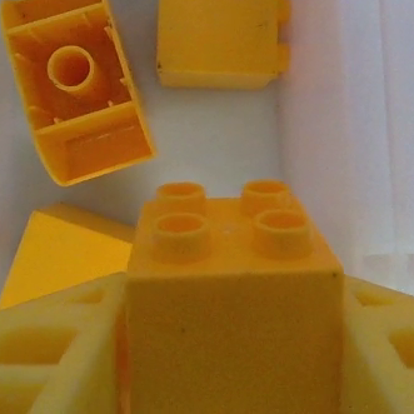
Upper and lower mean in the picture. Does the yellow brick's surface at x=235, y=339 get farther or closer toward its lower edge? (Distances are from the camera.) farther
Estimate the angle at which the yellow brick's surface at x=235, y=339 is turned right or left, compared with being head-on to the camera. 6° right
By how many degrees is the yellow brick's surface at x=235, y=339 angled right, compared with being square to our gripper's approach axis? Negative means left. 5
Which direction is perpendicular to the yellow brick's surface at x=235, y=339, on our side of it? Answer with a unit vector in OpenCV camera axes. (0.04, 0.29, -0.96)
